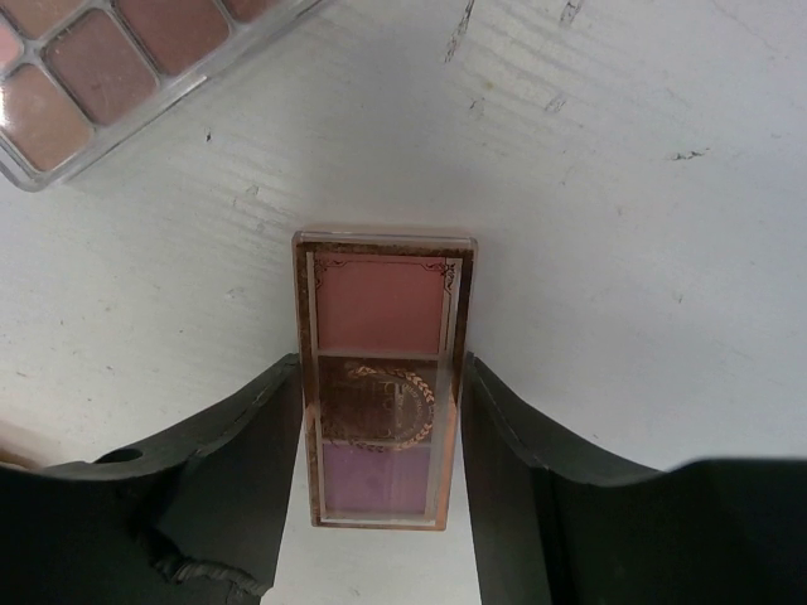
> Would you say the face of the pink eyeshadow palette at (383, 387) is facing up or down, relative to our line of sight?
down
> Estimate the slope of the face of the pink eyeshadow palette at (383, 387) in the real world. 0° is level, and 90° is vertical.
3°
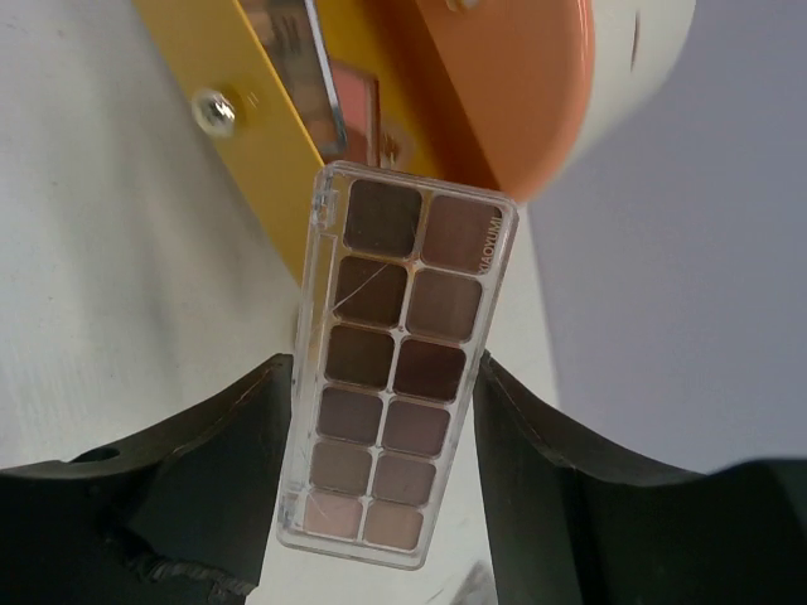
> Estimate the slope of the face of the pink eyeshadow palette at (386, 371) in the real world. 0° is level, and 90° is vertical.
47°
